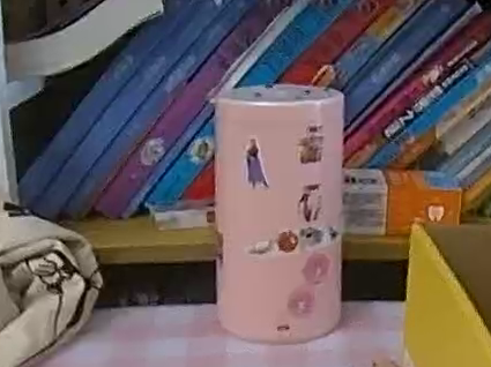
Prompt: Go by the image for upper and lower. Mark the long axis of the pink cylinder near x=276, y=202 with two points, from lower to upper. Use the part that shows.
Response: x=272, y=343 and x=282, y=62

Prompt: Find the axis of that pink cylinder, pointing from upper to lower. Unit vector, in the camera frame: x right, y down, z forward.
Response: x=-0.01, y=0.98, z=0.22

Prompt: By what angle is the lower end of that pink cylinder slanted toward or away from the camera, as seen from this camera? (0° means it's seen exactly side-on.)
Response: away from the camera by 14 deg

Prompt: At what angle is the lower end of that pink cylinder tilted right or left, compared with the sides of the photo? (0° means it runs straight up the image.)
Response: left by 2 deg

